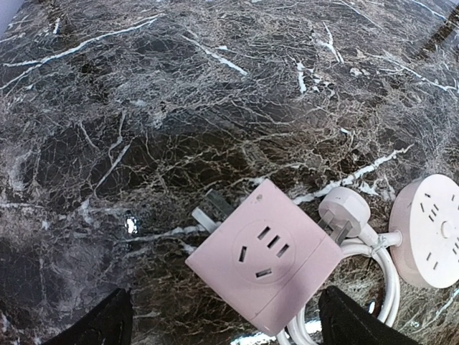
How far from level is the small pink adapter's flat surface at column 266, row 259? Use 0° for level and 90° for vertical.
0°
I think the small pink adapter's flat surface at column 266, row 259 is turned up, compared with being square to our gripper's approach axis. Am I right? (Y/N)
Y
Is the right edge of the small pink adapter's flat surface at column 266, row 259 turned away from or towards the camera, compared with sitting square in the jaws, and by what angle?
3° away
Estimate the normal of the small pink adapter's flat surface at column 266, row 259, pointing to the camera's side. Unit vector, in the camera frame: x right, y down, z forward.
x=0.06, y=-0.31, z=-0.95
